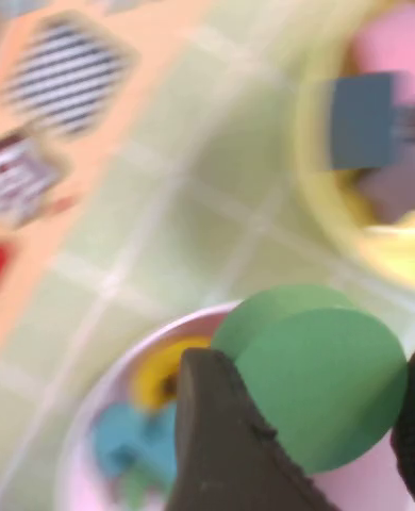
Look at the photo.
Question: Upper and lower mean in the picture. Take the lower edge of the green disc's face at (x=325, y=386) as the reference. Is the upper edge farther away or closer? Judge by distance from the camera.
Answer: closer

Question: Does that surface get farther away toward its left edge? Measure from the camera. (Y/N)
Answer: N

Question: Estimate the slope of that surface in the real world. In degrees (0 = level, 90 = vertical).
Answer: 11 deg

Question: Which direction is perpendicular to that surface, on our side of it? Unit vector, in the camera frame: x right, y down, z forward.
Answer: x=0.24, y=0.26, z=-0.94

